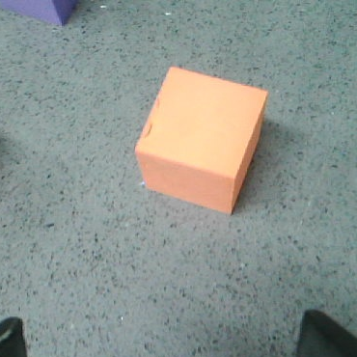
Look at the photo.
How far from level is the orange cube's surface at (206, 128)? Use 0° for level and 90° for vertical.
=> 1°
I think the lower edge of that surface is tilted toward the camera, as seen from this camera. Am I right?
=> yes
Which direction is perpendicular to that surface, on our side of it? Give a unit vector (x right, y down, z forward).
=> x=-0.07, y=-0.41, z=-0.91
